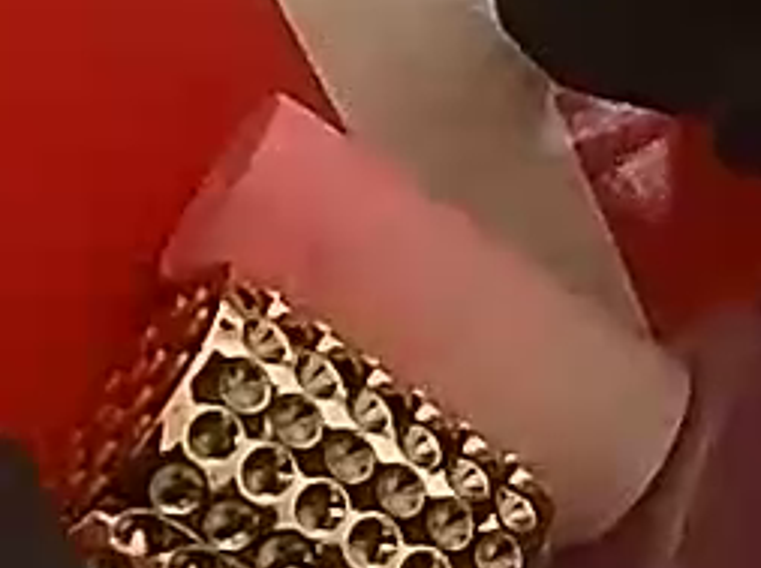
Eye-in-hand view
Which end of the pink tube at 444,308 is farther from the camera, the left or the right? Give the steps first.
Ends: right 663,465; left 221,151
Axis, left to right (right, down, forward): (0.80, 0.56, 0.23)
Result: Right.

